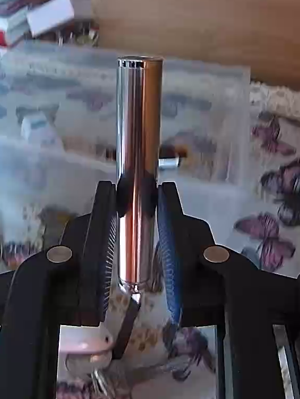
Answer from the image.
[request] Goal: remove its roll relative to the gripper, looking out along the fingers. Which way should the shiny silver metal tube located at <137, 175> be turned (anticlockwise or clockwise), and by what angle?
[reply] turn it anticlockwise by 2°
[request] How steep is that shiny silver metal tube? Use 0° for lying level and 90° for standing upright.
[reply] 62°
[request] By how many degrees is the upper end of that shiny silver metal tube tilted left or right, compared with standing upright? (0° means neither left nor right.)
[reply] right by 3°
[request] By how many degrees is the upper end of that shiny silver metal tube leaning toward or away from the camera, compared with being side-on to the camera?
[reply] toward the camera by 22°
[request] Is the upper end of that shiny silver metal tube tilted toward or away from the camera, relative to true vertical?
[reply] away from the camera
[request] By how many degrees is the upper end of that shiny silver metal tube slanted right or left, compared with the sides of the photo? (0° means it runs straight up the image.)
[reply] right by 2°
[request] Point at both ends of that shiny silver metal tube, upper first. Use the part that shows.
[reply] <141, 57> and <132, 292>
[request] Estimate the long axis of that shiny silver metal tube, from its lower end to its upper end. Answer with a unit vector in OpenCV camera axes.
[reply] [0.05, -0.92, -0.40]
